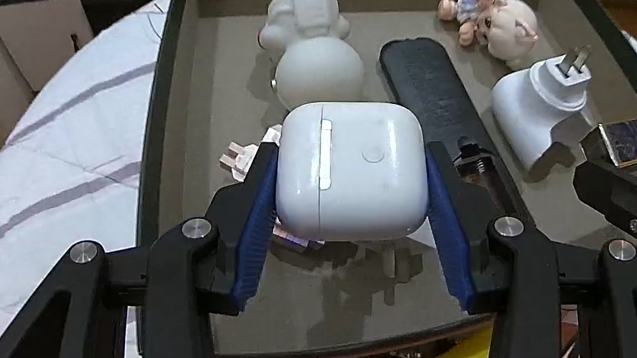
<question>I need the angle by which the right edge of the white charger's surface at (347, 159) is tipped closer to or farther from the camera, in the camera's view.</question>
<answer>Closer by 3 degrees</answer>
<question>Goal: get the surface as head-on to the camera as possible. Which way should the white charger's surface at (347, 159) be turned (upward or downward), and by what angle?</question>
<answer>Turn it down by 27 degrees</answer>
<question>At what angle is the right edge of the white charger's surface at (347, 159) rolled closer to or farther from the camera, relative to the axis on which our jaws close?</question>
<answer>Closer by 3 degrees</answer>
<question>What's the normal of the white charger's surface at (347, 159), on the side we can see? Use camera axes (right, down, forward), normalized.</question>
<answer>[-0.10, -0.42, -0.90]</answer>
